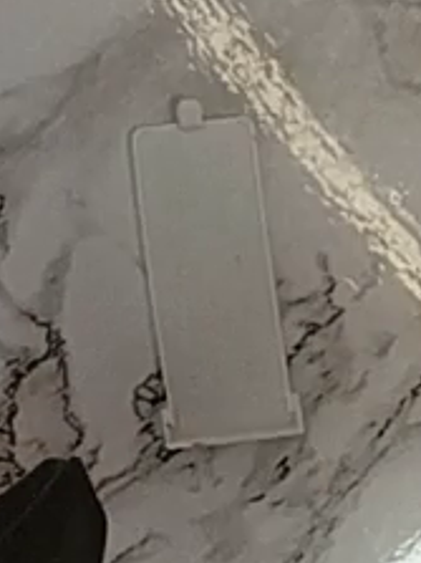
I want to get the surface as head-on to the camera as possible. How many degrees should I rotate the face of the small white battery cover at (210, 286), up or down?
turn it 6° up
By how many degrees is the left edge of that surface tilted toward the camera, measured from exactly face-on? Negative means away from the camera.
-4
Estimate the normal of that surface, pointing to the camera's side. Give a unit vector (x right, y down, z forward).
(-0.07, 0.11, -0.99)
